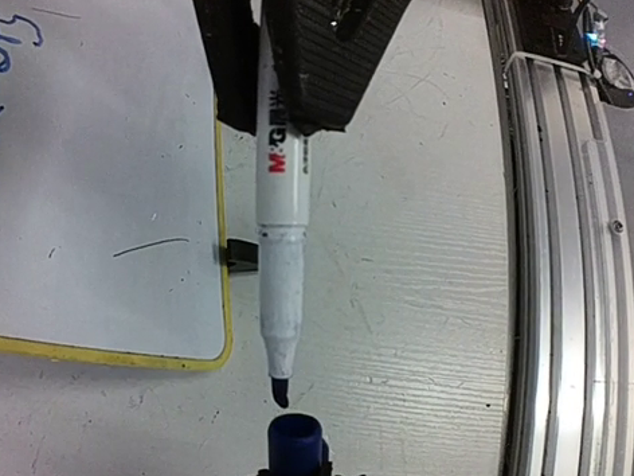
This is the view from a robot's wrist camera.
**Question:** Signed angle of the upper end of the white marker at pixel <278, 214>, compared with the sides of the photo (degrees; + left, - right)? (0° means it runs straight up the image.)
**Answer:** 2

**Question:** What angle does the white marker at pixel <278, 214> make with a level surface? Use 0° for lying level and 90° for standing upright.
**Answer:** 32 degrees.

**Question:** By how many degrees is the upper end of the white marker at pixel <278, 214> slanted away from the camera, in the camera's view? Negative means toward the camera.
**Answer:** -7

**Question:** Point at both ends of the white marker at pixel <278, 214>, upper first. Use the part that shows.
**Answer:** <271, 21> and <287, 406>

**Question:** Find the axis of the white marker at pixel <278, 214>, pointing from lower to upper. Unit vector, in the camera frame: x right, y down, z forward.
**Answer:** [-0.03, -0.99, -0.15]

